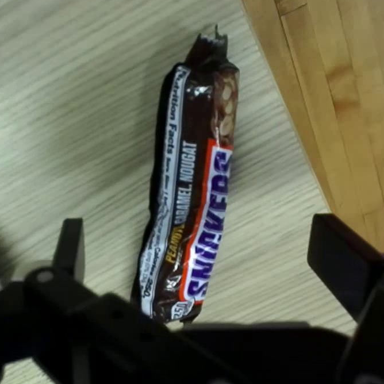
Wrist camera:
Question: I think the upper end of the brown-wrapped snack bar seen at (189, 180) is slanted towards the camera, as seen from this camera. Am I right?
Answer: yes

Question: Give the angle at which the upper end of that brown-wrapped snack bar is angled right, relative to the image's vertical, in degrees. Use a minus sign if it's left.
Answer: 8

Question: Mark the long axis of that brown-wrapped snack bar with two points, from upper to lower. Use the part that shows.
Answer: (209, 32) and (170, 322)

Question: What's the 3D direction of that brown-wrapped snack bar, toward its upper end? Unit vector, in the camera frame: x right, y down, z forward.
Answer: (0.13, -0.93, -0.35)

